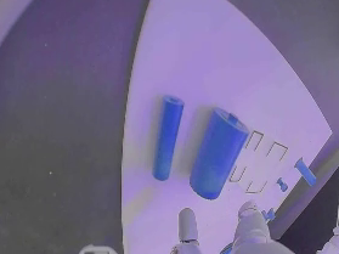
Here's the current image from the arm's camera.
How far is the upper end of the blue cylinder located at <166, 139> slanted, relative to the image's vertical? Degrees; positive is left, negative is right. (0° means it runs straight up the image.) -11
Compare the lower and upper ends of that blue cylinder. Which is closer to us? upper
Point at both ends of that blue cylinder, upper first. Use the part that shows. <175, 97> and <160, 180>
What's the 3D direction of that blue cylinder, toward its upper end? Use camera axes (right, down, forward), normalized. (0.21, -0.89, -0.40)
